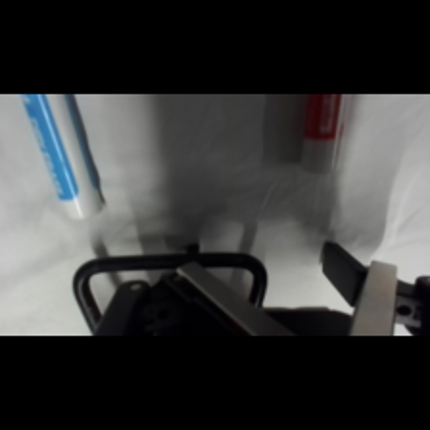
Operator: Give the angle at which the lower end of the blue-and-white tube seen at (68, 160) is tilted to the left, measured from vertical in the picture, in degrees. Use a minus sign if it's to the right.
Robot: -19
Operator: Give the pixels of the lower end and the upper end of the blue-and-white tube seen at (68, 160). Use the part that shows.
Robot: (87, 217) and (45, 94)
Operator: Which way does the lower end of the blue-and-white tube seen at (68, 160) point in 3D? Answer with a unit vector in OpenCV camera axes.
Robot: x=0.09, y=0.91, z=0.40
